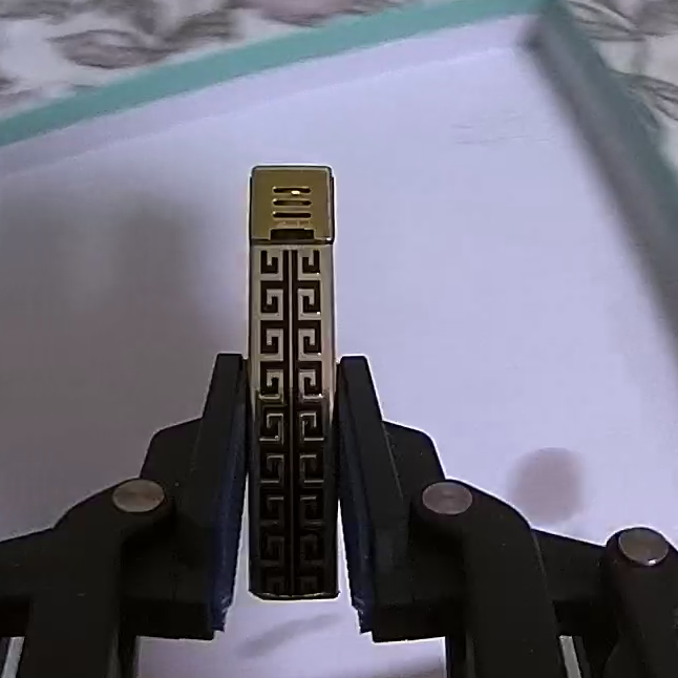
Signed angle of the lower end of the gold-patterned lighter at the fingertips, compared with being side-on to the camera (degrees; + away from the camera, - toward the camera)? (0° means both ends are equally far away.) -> -6
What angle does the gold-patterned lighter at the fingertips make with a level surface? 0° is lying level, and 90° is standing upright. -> 10°.
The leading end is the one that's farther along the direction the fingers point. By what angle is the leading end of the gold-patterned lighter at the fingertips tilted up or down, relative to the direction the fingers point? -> 54° up.
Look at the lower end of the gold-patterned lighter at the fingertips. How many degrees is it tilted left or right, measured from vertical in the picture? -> 0°.
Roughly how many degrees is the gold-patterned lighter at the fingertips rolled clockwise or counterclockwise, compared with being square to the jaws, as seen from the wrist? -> 0°.
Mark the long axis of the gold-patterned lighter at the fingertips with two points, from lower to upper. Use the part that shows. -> [292, 601] and [291, 166]
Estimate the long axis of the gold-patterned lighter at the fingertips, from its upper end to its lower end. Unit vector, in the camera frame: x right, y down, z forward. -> x=0.02, y=0.99, z=-0.16
